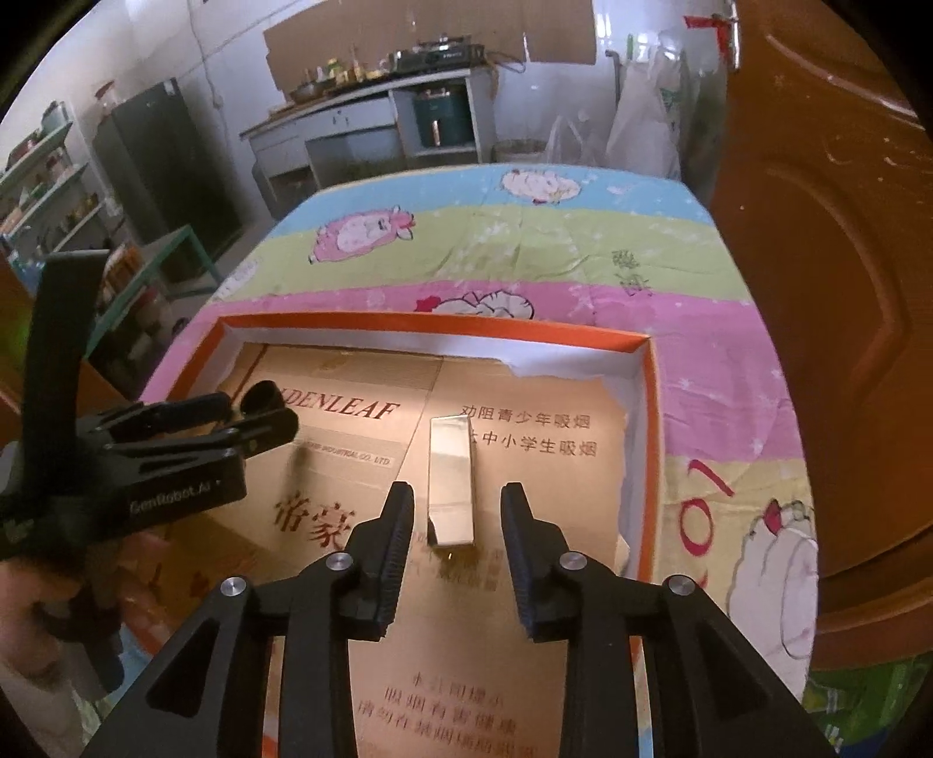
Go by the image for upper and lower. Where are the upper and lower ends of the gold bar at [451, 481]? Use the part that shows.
[451, 415] and [450, 547]
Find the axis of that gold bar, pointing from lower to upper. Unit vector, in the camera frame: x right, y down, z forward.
[-0.02, -0.75, 0.67]
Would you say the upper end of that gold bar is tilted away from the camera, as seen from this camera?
yes
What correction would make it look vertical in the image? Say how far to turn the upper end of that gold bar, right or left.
turn it left by 1°
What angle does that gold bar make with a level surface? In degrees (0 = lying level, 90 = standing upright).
4°
